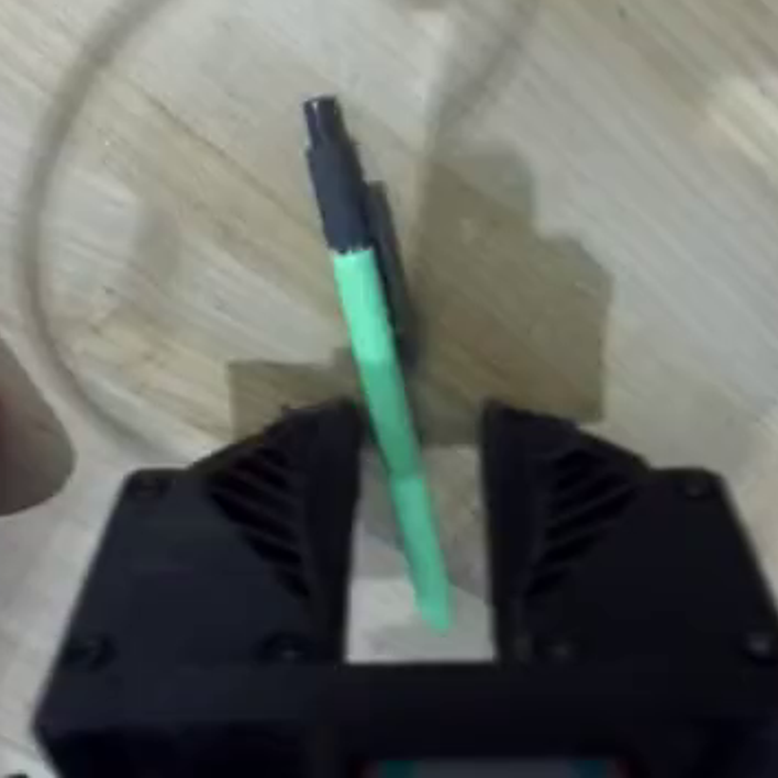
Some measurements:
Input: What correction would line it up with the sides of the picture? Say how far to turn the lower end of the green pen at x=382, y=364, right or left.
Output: Turn it 12° left.
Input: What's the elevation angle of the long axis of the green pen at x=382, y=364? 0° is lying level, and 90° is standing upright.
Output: 0°.
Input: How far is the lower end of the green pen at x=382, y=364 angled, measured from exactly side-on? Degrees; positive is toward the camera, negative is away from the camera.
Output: -26
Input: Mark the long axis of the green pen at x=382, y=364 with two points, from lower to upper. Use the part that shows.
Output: x=438, y=630 and x=327, y=96
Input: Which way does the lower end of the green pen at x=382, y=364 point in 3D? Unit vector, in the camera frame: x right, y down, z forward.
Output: (0.18, 0.89, 0.42)
